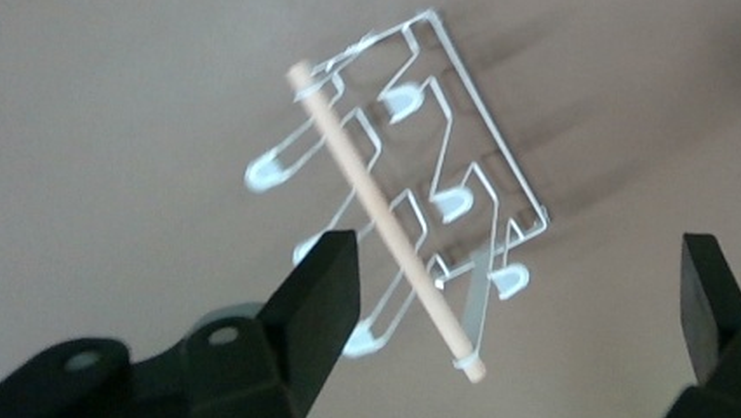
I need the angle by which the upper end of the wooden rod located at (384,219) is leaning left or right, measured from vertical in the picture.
Left by 31°.
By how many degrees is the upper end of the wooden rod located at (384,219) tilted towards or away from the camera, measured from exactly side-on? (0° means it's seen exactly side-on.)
Towards the camera by 16°.
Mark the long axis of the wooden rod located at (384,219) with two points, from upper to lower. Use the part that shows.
(293,65) and (480,379)
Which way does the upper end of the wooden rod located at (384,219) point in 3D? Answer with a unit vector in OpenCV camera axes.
x=-0.51, y=-0.83, z=-0.23
